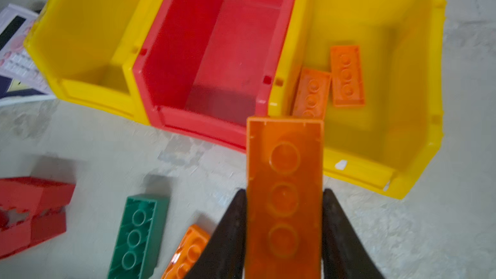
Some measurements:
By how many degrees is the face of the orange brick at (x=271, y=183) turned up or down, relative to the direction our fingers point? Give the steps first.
Normal (right, down, forward): (-0.27, 0.12, -0.96)
Fingers: (0.12, -0.64, 0.76)
Result: 33° up
